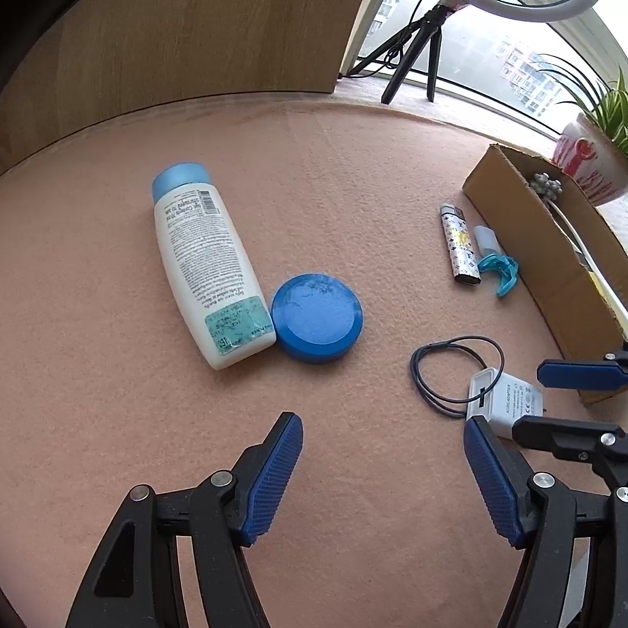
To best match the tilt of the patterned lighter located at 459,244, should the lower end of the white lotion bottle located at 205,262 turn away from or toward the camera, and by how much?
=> 0°
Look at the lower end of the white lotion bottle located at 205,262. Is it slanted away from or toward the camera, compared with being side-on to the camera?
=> toward
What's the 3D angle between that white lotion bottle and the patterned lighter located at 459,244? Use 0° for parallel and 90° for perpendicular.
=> 33°
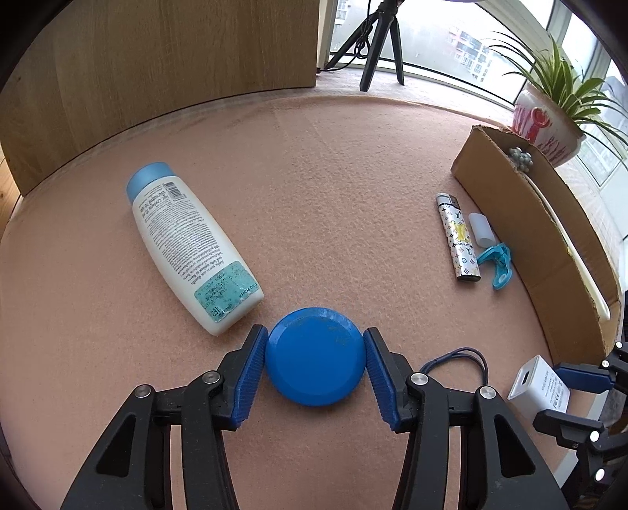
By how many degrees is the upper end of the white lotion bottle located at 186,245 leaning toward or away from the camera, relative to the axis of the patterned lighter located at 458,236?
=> away by 13°
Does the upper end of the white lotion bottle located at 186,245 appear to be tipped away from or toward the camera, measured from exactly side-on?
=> away
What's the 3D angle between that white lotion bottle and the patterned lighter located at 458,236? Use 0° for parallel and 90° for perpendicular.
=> 47°
